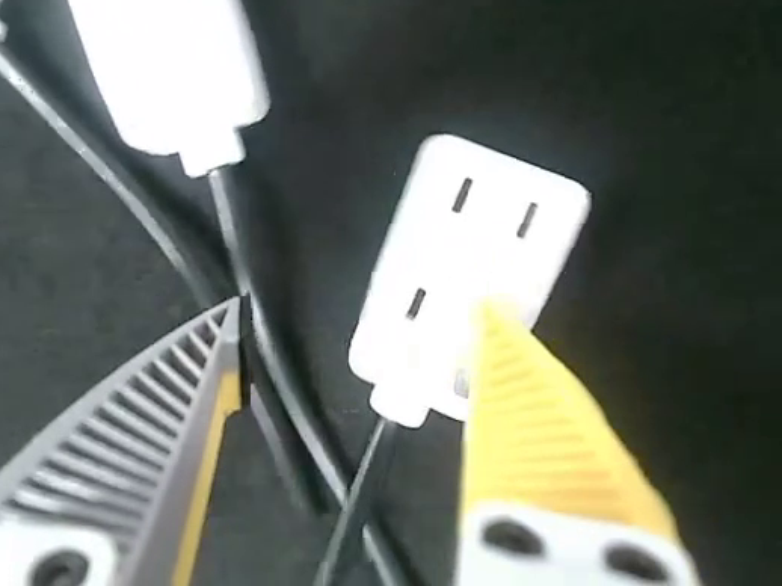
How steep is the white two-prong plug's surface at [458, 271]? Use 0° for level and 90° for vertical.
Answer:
3 degrees
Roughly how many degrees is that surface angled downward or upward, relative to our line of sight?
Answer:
9 degrees down
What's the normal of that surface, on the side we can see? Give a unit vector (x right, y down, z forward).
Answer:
(-0.10, 0.19, -0.98)
